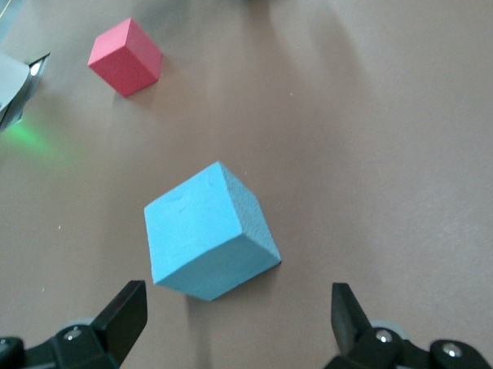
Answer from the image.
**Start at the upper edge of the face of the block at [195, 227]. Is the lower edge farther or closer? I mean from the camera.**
closer

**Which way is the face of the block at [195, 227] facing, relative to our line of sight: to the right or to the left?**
to the left

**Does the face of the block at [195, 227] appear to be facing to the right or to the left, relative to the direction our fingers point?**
to the left

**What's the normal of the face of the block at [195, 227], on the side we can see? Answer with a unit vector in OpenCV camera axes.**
x=-0.44, y=-0.46, z=-0.77

